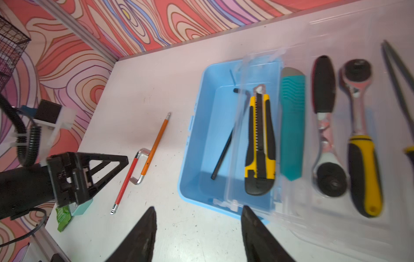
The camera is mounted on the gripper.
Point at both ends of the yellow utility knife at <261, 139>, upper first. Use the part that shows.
<260, 84> and <261, 197>
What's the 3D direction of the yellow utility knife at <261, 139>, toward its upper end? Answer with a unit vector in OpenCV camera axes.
x=0.13, y=-0.92, z=0.37
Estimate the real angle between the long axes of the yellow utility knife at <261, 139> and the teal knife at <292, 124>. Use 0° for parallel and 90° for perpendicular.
7°
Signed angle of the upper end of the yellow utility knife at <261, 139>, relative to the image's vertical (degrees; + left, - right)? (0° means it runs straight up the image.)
0
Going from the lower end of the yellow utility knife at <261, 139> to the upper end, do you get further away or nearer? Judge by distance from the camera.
further away
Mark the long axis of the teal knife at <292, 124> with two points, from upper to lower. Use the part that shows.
<293, 66> and <292, 180>
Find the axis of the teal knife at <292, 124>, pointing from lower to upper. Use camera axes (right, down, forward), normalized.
x=0.16, y=-0.95, z=0.27
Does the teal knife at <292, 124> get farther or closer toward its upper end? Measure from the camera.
farther
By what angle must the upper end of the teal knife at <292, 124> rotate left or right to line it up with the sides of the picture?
turn it 1° left
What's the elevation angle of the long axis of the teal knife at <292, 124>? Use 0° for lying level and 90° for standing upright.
2°
